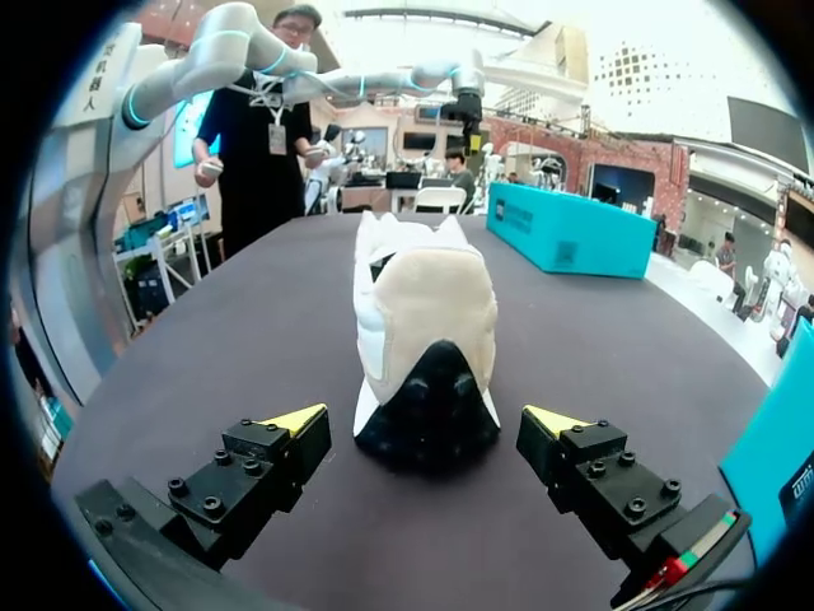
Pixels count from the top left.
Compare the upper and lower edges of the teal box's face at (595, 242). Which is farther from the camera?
lower
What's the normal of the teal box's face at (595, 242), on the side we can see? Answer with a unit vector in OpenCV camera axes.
[0.04, 0.47, -0.88]
